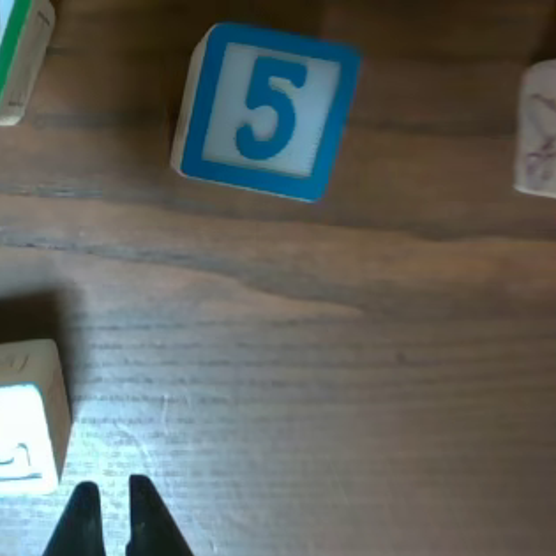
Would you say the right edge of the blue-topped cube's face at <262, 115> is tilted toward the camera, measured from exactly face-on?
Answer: Nope
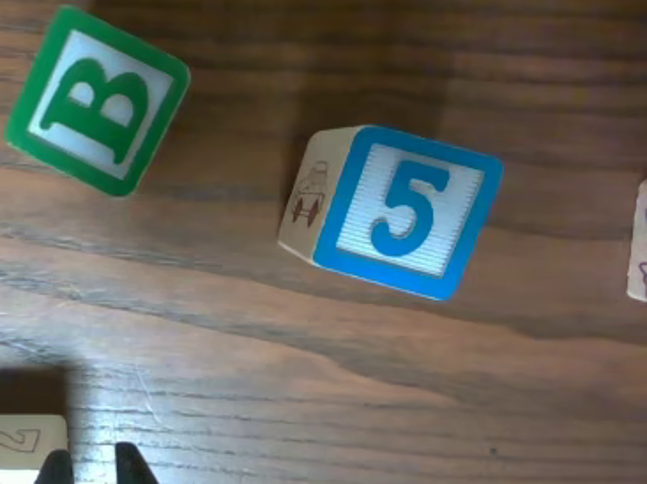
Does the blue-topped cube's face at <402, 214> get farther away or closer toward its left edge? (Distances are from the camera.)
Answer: Closer
